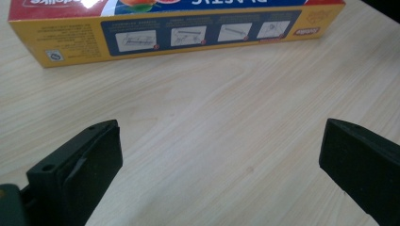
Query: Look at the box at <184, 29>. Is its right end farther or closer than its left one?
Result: Farther.
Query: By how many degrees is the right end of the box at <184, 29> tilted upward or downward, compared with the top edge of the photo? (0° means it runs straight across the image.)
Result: 4° up.
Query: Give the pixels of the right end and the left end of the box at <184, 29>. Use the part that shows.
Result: <341, 20> and <16, 40>
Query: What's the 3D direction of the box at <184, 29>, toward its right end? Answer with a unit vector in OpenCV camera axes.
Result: x=0.94, y=-0.18, z=0.28
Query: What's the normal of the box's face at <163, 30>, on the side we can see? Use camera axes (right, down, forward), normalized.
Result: x=0.30, y=0.83, z=-0.46
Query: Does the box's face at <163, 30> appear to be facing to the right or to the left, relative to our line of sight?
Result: Right.
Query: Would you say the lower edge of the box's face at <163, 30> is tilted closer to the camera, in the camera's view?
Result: No.
